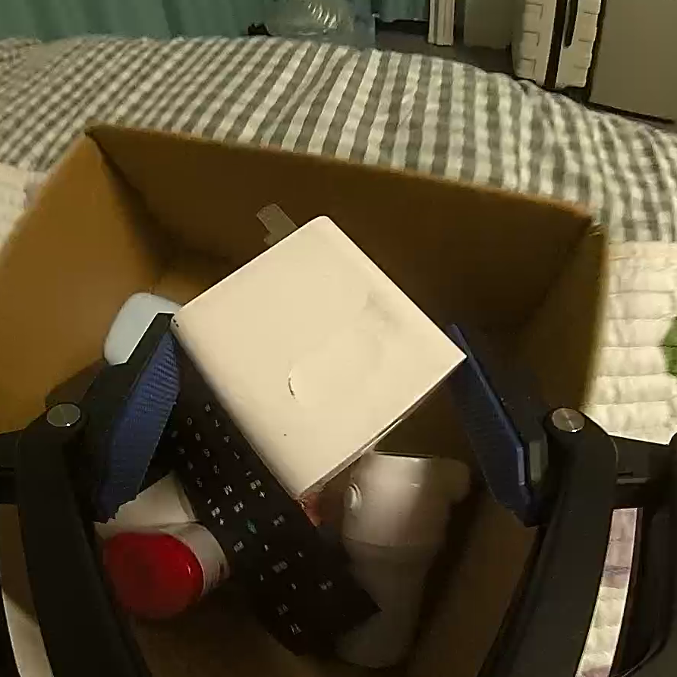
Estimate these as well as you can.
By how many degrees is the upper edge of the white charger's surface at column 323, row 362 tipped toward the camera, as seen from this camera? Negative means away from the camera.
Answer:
-17
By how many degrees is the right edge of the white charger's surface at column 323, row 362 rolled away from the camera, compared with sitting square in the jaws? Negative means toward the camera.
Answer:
-2
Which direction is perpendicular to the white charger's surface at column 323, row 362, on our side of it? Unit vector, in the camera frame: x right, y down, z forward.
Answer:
[0.01, -0.34, -0.94]
